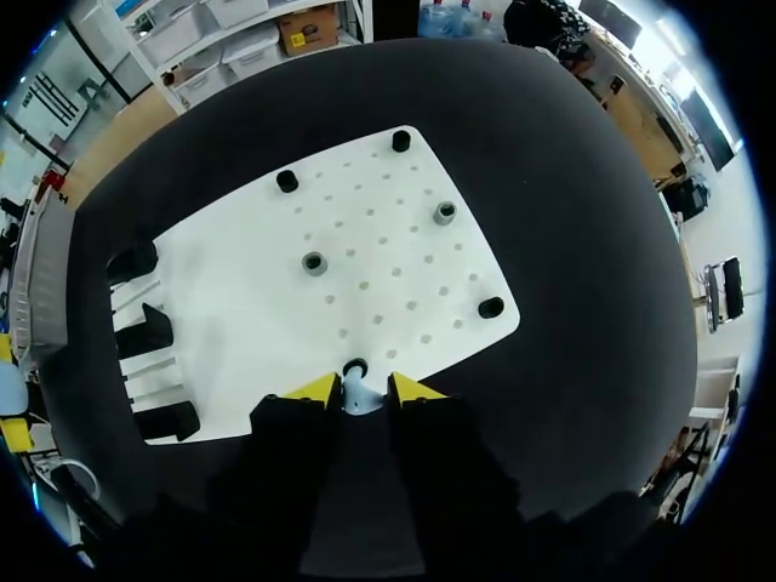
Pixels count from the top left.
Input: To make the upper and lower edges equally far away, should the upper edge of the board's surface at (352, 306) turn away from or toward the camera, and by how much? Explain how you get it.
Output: Normal (right, down, forward): [0.05, -0.17, -0.98]
Result: turn it 7 deg toward the camera
